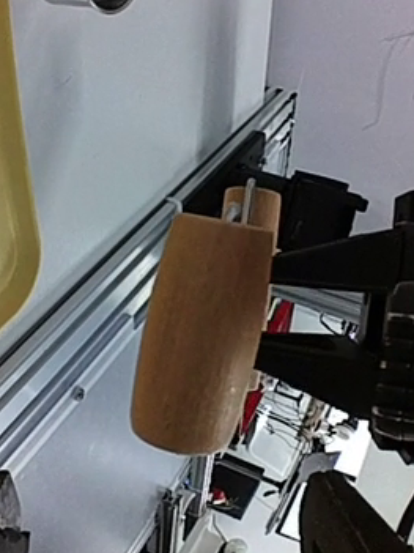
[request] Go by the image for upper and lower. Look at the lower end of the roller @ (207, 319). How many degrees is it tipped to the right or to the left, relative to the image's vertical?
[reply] 11 degrees left
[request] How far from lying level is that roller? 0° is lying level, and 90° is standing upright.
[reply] 7 degrees
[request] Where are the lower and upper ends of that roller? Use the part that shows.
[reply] (179, 453) and (233, 184)
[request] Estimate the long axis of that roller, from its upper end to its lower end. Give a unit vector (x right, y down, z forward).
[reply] [-0.19, 0.98, 0.03]
